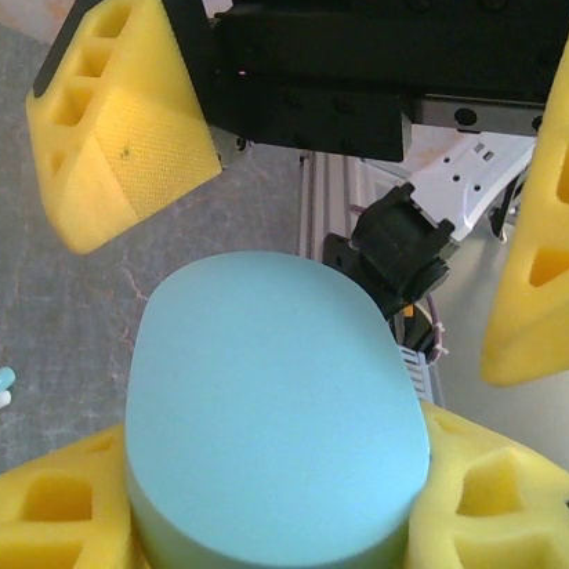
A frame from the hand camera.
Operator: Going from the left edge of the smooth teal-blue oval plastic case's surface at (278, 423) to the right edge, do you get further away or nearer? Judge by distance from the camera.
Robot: Further away
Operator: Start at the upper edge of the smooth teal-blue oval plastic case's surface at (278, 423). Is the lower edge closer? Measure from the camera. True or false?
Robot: True
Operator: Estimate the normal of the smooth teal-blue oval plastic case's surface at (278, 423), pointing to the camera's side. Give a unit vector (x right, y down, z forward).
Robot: [0.12, -0.75, -0.66]
